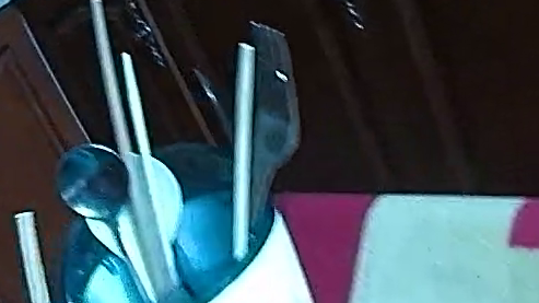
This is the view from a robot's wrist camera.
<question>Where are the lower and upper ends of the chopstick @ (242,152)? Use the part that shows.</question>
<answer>(241,263) and (247,42)</answer>
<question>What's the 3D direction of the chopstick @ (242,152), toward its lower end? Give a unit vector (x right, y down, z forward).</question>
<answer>(-0.04, 0.90, 0.43)</answer>
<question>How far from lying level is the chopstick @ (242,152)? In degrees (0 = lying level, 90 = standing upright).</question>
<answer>63°</answer>
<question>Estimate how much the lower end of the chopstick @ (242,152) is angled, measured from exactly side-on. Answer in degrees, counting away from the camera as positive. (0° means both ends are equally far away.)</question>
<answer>26</answer>
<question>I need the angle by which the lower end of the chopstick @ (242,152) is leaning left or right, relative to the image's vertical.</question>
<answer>left by 2°</answer>
